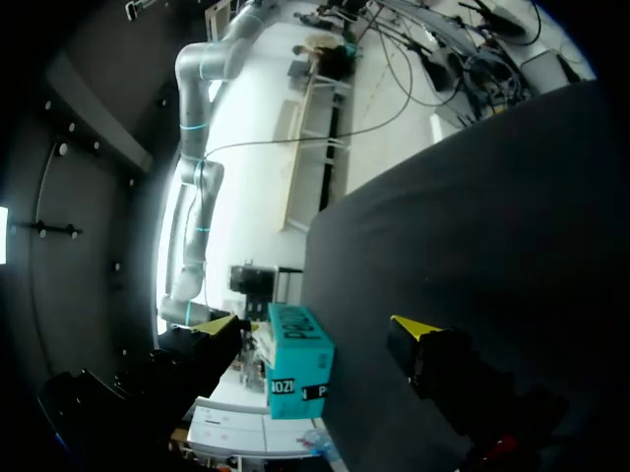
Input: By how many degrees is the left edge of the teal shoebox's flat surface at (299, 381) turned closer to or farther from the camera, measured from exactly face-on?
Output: closer by 15 degrees
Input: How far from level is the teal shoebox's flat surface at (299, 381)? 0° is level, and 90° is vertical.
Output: 89 degrees
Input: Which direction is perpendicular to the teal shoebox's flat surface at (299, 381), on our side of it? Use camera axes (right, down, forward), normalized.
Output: [0.28, -0.05, -0.96]
